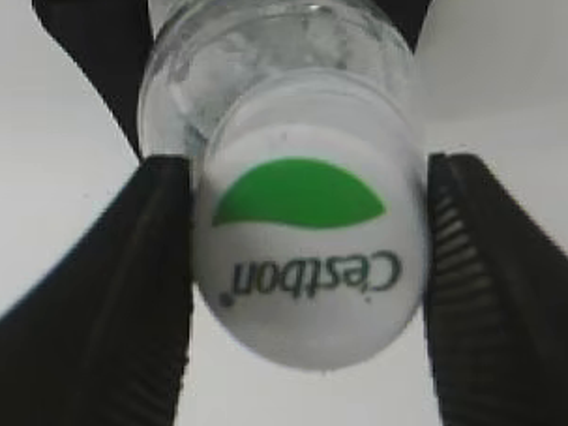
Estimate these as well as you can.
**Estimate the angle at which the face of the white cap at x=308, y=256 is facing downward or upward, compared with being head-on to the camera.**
23 deg down

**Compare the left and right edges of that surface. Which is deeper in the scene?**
left

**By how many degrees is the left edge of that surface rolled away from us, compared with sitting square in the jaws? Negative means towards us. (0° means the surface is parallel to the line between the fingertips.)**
10

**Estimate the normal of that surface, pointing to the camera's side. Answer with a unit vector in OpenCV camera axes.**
[-0.19, 0.35, -0.92]

